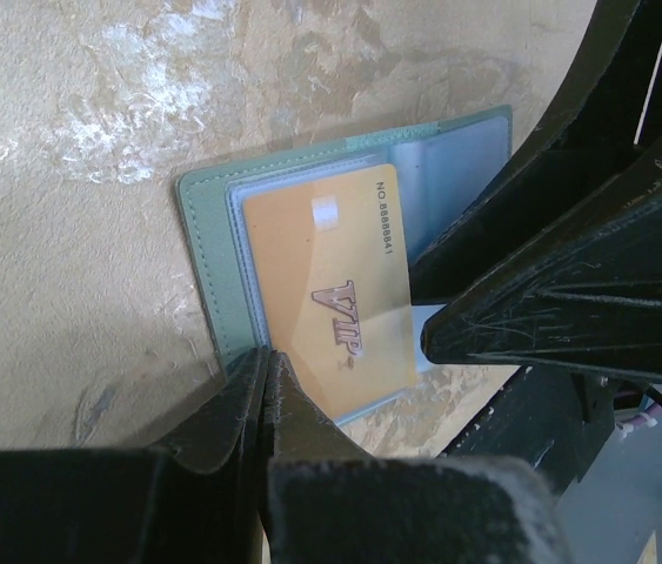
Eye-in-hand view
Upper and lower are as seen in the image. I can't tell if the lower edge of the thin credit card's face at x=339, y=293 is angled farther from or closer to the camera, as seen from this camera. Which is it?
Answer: Farther from the camera
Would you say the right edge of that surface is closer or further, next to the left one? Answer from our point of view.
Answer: Further
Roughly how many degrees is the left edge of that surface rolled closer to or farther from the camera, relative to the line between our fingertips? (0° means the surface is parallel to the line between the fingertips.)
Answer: 21 degrees closer to the camera
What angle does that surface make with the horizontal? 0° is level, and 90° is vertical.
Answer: 15 degrees
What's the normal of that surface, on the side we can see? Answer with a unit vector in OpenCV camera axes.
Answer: x=0.45, y=0.22, z=-0.87
